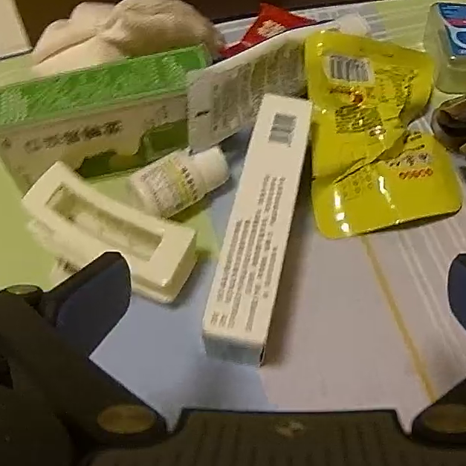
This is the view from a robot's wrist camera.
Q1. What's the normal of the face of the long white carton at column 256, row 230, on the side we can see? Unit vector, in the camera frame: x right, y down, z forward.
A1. x=-0.03, y=-0.45, z=-0.89

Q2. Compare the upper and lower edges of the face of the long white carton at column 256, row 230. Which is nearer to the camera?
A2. the lower edge

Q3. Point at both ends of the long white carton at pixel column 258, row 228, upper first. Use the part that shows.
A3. column 288, row 96 and column 229, row 360

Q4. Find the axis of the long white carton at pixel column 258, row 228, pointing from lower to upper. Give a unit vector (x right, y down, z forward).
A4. x=0.22, y=-0.87, z=0.43

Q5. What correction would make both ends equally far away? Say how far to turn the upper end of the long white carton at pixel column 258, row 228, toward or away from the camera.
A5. turn it 29° toward the camera

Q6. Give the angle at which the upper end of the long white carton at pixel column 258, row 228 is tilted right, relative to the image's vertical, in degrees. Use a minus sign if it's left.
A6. 13

